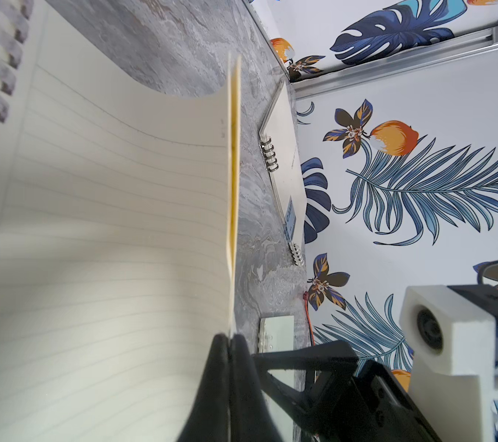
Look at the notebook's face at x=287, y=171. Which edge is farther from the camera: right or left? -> right
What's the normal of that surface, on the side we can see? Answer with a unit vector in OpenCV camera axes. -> (0.92, -0.03, -0.39)
